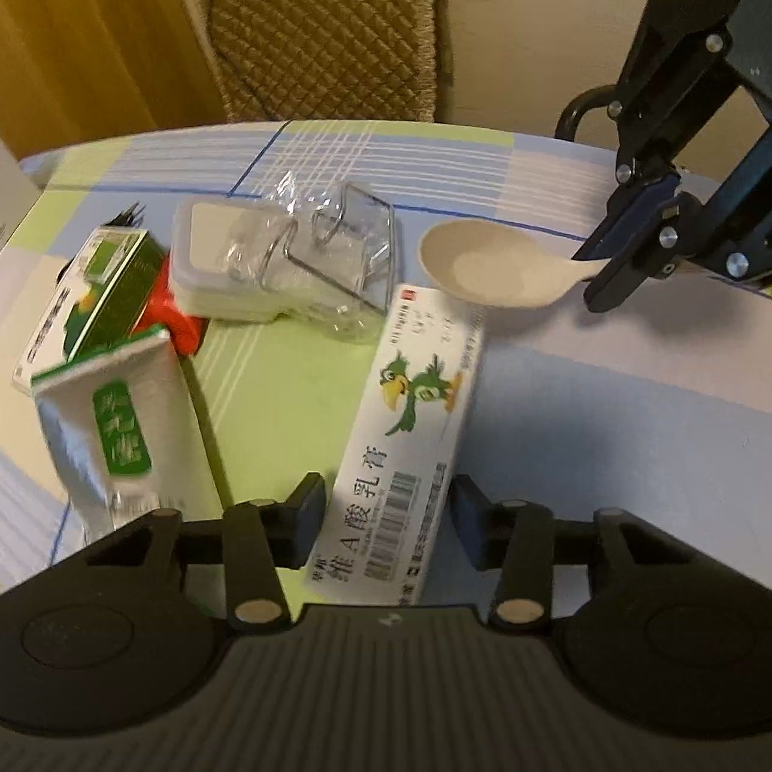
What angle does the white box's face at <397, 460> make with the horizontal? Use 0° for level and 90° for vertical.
2 degrees
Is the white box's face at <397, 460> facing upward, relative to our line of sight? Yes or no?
yes
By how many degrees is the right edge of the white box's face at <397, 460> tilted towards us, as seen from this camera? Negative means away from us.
4
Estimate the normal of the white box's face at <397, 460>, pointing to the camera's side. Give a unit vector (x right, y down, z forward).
x=-0.10, y=-0.41, z=-0.91
